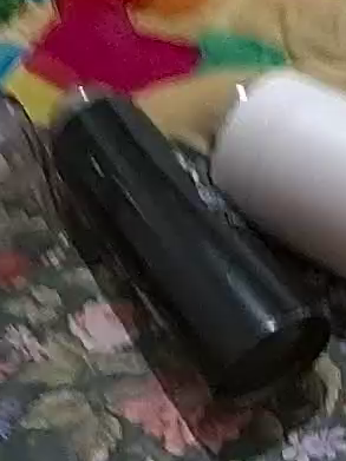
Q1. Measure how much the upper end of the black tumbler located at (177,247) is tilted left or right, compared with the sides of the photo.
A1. 38° left

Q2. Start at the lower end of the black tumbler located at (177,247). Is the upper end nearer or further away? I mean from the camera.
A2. further away

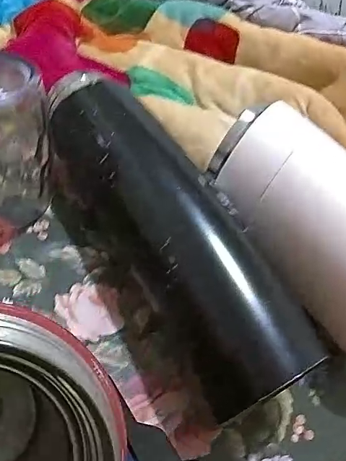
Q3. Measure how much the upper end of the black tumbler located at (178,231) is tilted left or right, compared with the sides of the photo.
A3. 35° left

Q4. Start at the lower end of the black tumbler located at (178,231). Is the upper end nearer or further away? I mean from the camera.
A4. further away

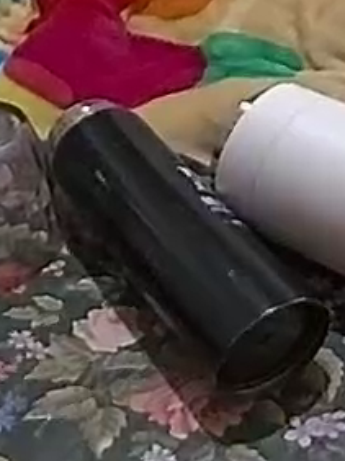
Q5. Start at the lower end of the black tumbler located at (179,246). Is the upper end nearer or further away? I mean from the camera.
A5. further away

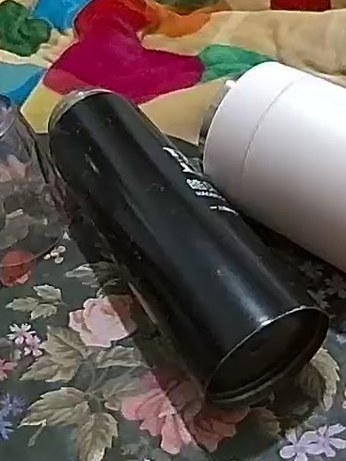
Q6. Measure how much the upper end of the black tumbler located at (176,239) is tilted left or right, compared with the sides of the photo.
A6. 37° left

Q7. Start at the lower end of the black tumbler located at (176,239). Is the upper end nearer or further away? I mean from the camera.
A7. further away

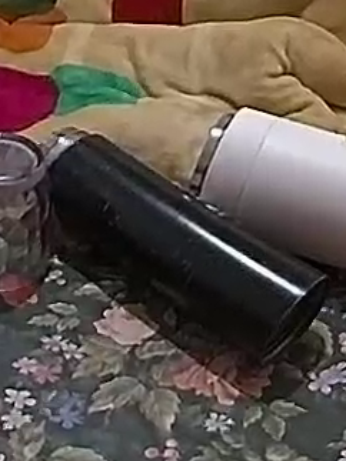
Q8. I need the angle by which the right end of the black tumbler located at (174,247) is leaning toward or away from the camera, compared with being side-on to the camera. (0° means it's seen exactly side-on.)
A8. 24° toward

